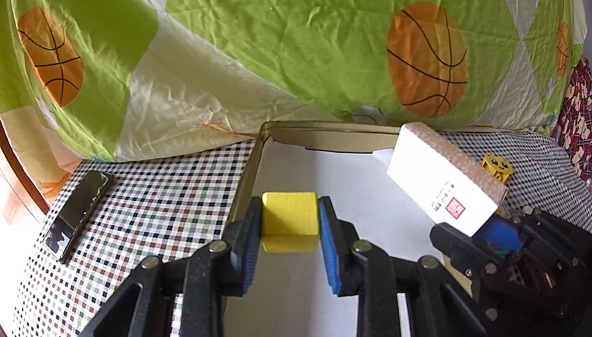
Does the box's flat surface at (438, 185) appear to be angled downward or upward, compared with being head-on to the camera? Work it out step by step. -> Normal (right, down, forward): x=-0.88, y=0.26, z=-0.40
Result: Downward.
